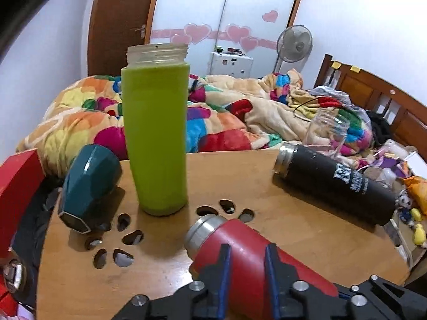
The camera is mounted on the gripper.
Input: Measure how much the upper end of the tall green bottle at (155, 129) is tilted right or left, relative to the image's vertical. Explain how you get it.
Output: Ends: upper (160, 43); lower (164, 215)
Result: left by 1°
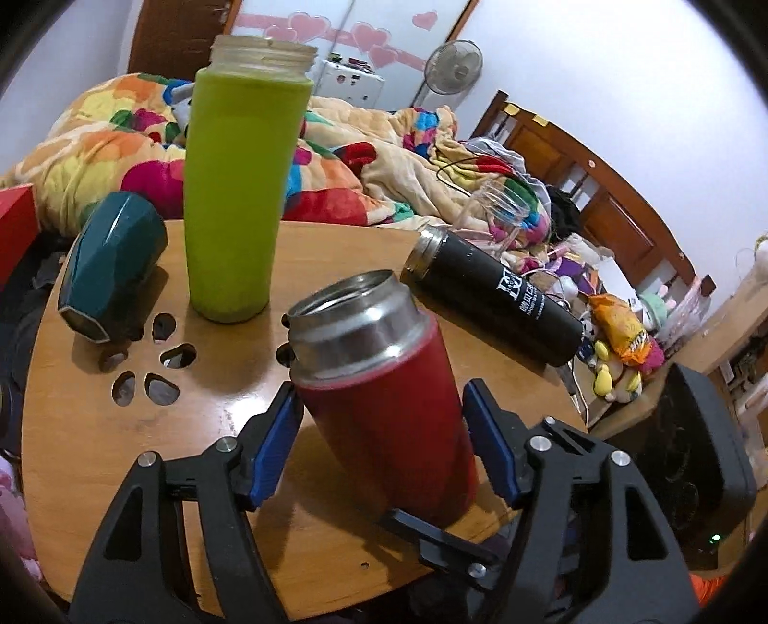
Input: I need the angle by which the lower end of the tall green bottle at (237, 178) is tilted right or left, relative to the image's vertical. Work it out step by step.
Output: Ends: lower (228, 323); upper (272, 38)
Result: left by 9°
